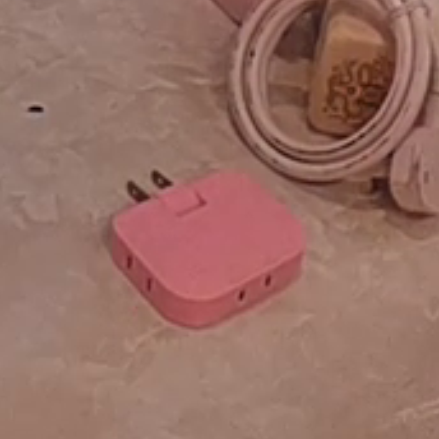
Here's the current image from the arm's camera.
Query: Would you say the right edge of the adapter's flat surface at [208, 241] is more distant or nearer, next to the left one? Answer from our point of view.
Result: More distant.
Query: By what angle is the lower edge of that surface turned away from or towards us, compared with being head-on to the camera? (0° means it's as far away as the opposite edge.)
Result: Towards us by 44°.
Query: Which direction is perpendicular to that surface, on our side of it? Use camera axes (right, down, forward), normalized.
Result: [0.14, -0.70, -0.70]
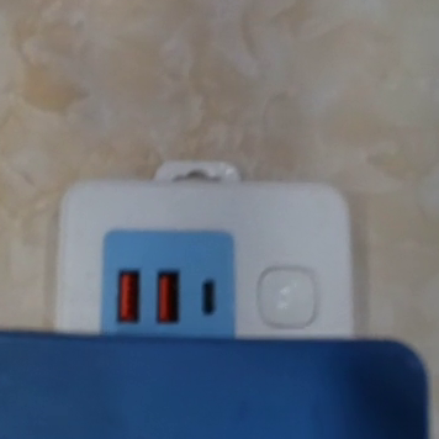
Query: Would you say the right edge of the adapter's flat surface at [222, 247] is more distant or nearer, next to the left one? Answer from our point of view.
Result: More distant.
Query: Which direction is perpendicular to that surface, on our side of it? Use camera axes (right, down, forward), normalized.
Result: [0.16, -0.20, -0.97]
